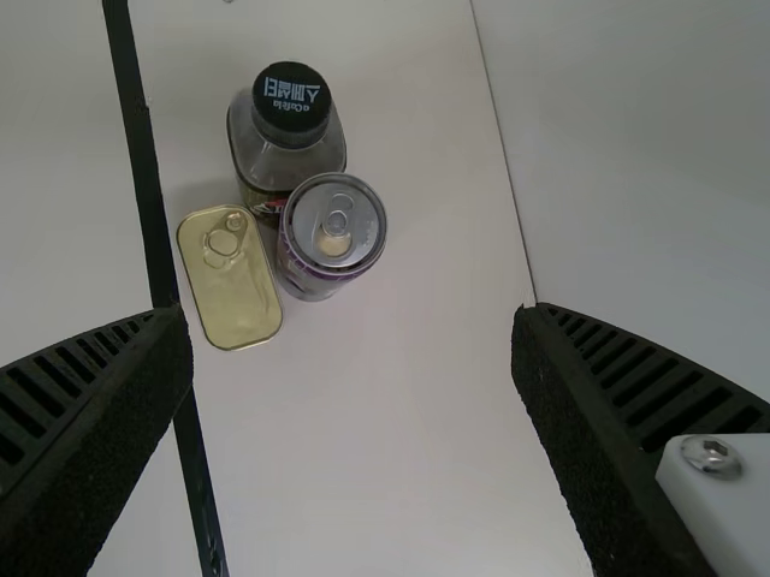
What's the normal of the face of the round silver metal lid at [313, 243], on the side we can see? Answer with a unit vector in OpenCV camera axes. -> (0.19, 0.01, -0.98)
